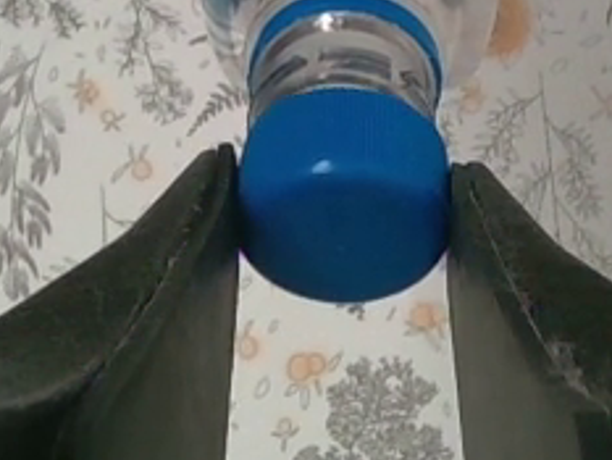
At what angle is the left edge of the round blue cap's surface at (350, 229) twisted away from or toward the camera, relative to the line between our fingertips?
3 degrees toward
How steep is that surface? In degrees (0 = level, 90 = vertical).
58 degrees
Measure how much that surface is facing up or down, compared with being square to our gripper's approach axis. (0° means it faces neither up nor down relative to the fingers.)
13 degrees up
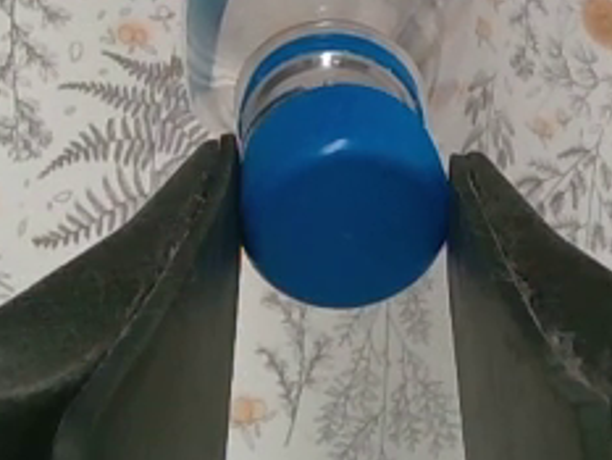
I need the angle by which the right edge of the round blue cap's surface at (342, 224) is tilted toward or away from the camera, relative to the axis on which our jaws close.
4 degrees away
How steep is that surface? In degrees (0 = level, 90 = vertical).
58 degrees
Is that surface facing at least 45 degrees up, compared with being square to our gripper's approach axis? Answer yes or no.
no
